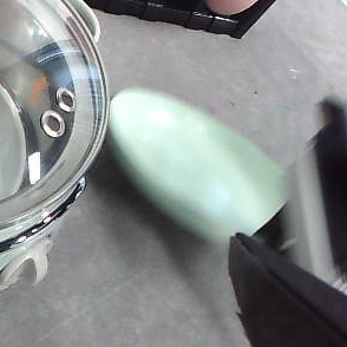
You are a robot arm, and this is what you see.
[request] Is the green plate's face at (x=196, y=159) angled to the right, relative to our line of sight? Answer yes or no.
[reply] yes
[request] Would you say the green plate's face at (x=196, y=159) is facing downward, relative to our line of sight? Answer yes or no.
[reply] no
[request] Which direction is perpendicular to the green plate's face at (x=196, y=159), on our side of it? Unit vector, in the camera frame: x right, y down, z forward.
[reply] [0.54, -0.51, -0.68]
